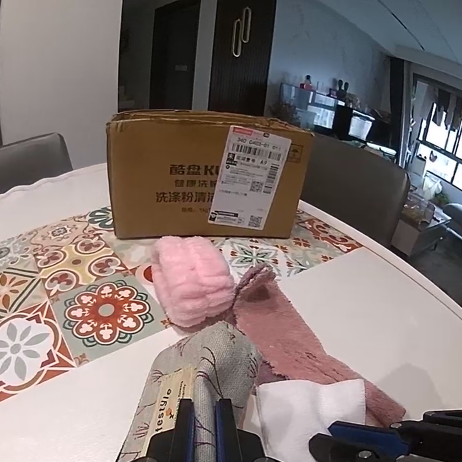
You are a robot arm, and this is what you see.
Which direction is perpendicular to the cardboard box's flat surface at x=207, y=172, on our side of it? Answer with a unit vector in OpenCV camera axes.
[0.21, 0.48, -0.85]

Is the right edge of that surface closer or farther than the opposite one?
Farther.

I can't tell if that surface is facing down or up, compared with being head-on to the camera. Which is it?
Down.

